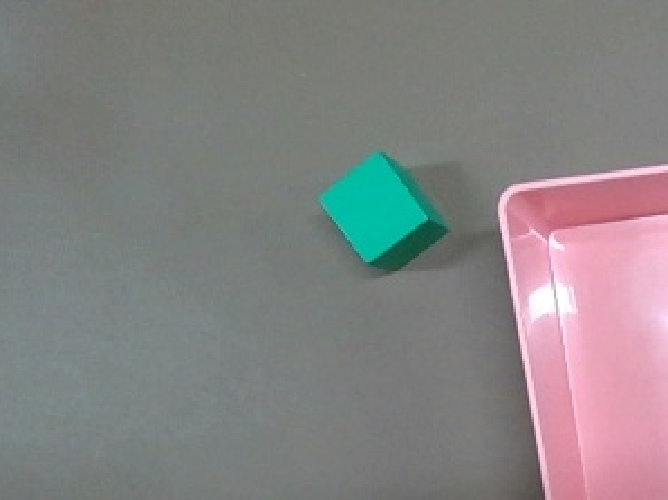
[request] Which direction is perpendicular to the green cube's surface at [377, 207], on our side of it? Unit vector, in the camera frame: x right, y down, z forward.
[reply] [-0.37, -0.05, -0.93]
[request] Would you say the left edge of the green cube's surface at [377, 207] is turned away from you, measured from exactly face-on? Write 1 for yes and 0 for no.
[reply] 1
